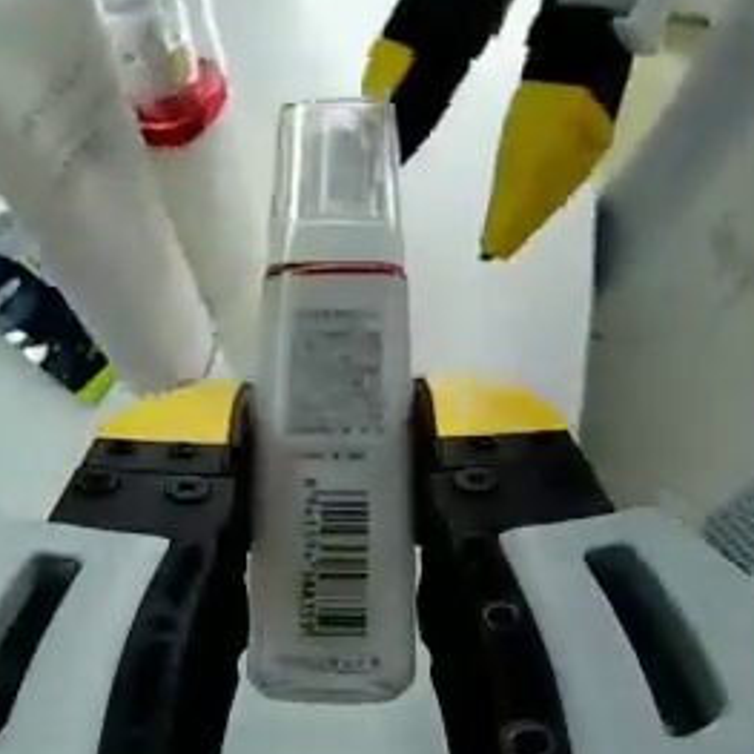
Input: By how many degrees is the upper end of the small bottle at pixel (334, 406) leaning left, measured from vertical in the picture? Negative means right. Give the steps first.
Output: Ends: upper (337, 101); lower (325, 701)
Result: -1
